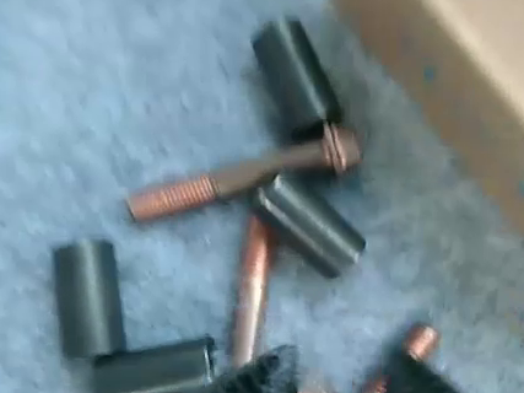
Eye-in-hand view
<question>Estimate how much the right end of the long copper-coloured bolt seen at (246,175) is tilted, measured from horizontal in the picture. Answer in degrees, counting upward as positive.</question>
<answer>18</answer>
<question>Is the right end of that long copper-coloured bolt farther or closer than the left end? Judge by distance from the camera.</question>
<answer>closer</answer>
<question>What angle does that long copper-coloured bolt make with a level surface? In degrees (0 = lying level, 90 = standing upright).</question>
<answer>5°</answer>
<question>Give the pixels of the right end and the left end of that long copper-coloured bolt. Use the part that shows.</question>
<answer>(356,140) and (131,212)</answer>
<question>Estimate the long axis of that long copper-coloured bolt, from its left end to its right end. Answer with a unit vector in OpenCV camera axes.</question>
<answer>(0.94, -0.31, -0.13)</answer>
